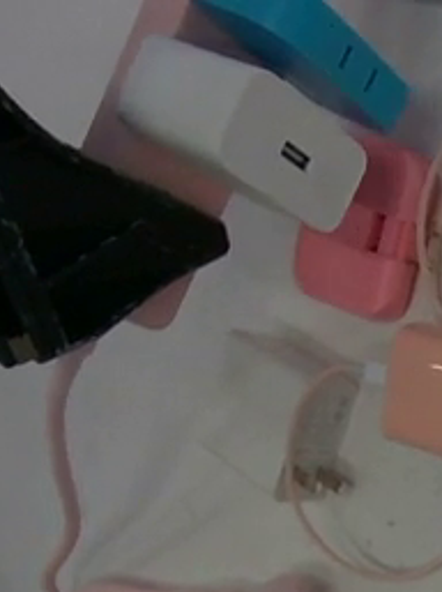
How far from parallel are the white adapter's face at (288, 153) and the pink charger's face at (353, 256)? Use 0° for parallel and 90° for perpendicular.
83°
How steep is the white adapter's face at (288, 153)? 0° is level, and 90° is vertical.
86°
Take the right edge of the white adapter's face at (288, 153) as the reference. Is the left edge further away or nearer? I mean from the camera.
Nearer
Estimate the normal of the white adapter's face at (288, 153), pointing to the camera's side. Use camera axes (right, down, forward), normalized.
x=0.48, y=0.29, z=-0.83
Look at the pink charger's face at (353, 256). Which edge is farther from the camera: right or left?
Left
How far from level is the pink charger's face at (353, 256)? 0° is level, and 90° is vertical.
4°
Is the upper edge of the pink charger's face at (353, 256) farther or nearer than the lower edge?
Farther
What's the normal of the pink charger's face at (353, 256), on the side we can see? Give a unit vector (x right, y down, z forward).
x=-0.77, y=-0.07, z=-0.63
